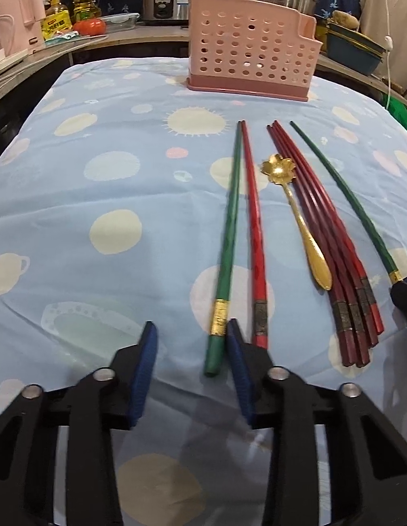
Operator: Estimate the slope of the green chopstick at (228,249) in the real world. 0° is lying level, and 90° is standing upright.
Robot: 1 degree
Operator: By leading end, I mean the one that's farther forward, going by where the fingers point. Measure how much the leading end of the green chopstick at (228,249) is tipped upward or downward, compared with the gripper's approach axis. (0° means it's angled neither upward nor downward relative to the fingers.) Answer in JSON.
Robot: {"direction": "up", "degrees": 44}
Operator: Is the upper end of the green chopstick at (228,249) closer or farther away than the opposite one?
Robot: Farther away
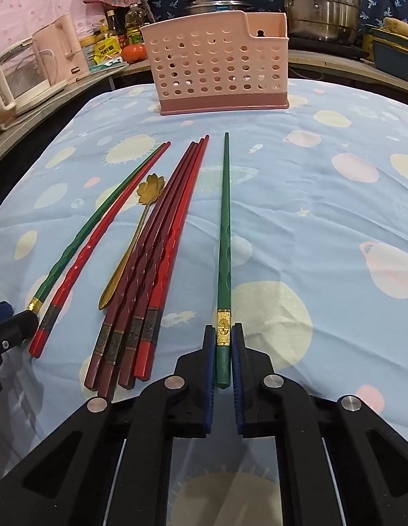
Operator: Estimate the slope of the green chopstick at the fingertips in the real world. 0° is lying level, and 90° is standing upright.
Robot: 2 degrees
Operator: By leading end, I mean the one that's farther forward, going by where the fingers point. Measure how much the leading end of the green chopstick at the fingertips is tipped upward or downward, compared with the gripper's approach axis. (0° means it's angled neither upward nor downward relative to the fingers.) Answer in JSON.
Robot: {"direction": "up", "degrees": 40}
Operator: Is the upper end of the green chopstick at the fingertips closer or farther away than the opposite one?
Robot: Farther away
